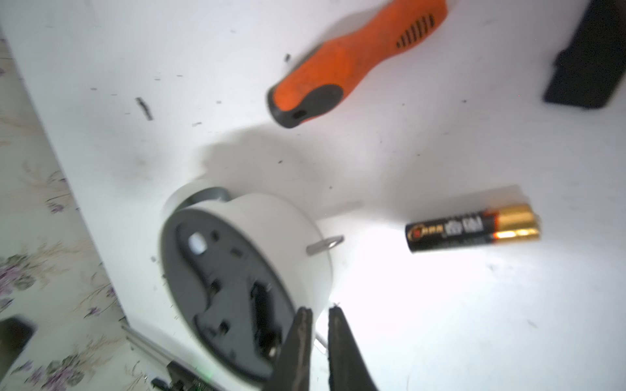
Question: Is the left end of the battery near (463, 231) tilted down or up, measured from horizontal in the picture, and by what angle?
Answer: 9° down

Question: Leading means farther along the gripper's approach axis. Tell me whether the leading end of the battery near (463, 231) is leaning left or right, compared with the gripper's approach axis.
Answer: left

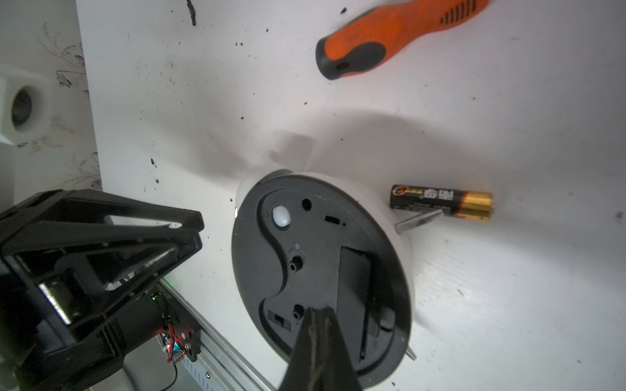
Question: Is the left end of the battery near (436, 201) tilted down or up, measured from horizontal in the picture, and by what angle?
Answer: 8° up

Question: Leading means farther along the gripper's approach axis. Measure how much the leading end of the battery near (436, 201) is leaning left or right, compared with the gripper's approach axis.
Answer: 57° left

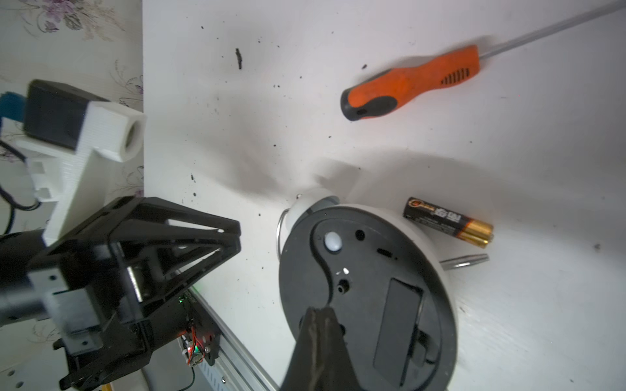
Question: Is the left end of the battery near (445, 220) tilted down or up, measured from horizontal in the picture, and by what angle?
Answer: 21° up

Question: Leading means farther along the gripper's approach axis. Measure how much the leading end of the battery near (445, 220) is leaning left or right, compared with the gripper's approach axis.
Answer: 49° left

